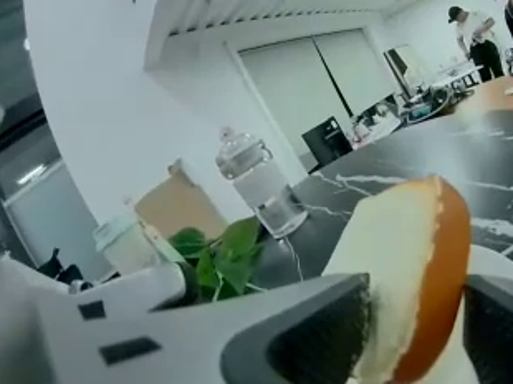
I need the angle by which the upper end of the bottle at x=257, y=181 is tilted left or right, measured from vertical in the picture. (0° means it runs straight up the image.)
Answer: left by 33°
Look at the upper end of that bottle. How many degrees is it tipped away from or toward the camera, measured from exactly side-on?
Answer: toward by 3°
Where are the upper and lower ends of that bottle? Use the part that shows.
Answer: x=225, y=127 and x=292, y=231
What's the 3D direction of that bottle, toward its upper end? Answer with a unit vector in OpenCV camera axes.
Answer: (-0.55, -0.83, -0.08)
